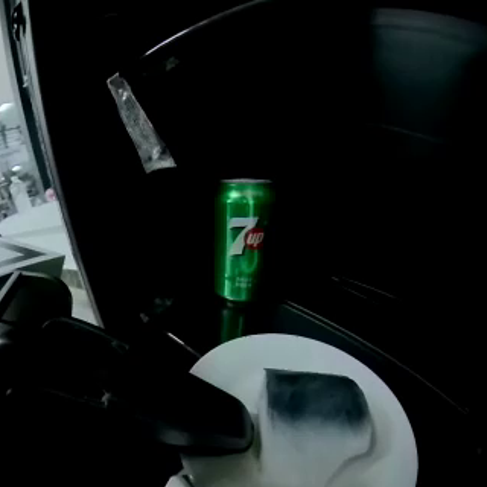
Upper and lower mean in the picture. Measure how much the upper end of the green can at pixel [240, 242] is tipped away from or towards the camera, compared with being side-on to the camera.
Towards by 16 deg.
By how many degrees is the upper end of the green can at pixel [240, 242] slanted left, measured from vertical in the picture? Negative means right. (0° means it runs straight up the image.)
-6
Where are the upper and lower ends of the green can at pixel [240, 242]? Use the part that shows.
[245, 178] and [233, 301]
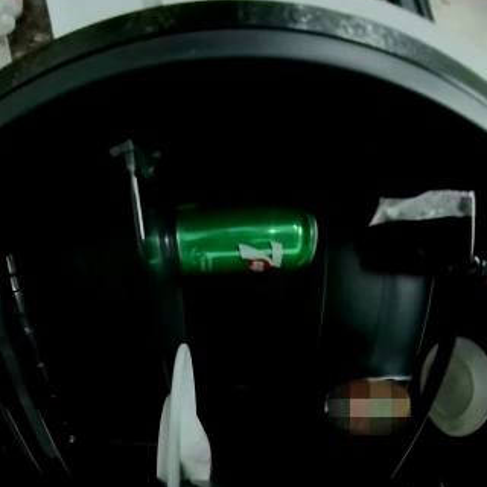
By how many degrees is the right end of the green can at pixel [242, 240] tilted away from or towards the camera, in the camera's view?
Away by 9 deg.
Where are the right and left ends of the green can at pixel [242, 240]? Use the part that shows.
[317, 241] and [171, 245]
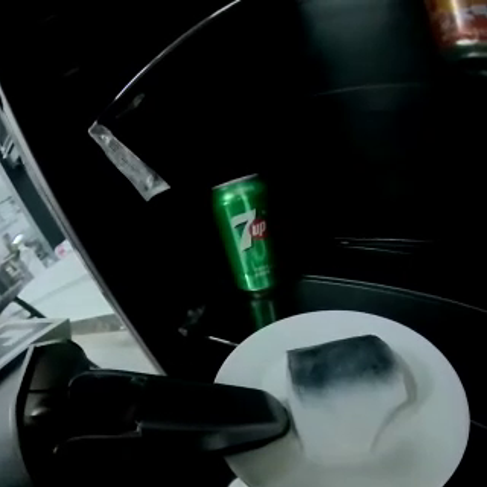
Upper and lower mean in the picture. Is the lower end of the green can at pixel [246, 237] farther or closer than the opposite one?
Farther.
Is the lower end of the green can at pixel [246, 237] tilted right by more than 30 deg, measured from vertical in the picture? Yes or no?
No.
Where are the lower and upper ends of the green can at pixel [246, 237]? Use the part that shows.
[258, 291] and [232, 179]
